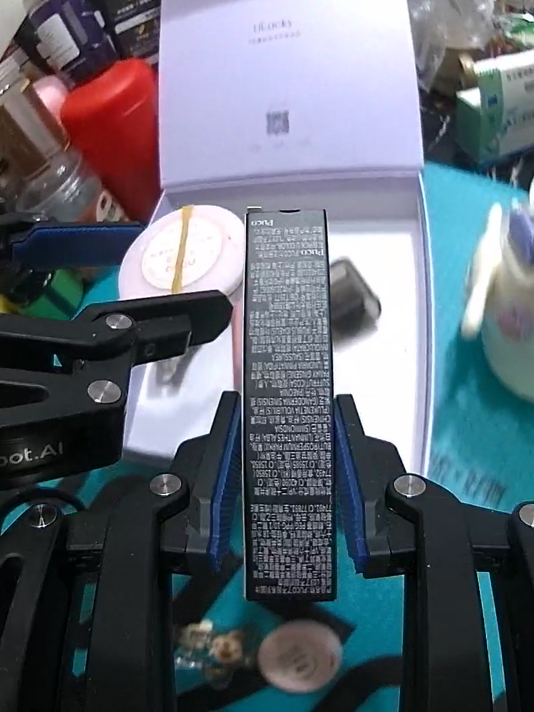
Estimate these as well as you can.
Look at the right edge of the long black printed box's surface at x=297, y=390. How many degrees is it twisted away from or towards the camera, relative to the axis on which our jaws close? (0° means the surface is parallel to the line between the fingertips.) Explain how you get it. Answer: Normal (right, down, forward): x=-0.10, y=-0.19, z=-0.98
Line between the fingertips: x=1.00, y=0.01, z=-0.05
Result: 3 deg towards
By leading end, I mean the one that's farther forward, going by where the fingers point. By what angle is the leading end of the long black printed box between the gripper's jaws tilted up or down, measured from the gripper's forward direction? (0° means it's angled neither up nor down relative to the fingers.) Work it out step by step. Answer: Ends: upper x=287, y=209; lower x=289, y=602
Axis, lower to upper (right, down, forward): x=0.01, y=-0.98, z=0.19
Fingers: x=0.04, y=-0.39, z=0.92
Result: 56 deg up
